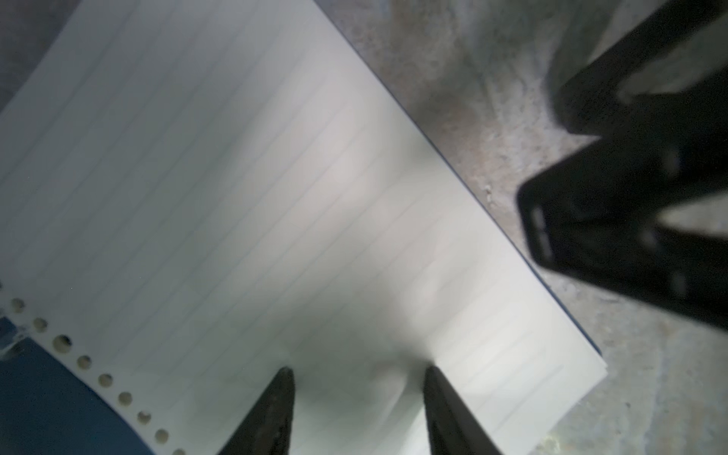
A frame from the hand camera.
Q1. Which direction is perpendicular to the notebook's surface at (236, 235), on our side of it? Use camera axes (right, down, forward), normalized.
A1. x=0.01, y=0.17, z=-0.99

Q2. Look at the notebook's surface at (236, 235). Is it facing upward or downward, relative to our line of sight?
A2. downward

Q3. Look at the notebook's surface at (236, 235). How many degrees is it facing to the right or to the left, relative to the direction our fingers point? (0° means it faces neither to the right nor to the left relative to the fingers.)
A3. to the left by 1°

